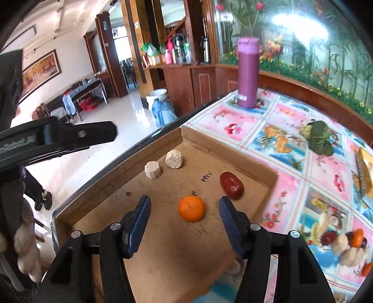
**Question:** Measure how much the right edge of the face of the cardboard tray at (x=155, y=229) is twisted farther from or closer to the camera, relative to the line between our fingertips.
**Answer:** closer by 7°

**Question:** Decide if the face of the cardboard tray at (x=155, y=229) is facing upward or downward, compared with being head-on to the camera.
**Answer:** up

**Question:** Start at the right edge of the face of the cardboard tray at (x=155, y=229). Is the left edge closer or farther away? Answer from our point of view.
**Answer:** farther away

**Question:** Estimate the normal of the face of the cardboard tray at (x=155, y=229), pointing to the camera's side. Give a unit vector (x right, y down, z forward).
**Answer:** (-0.11, -0.74, -0.67)

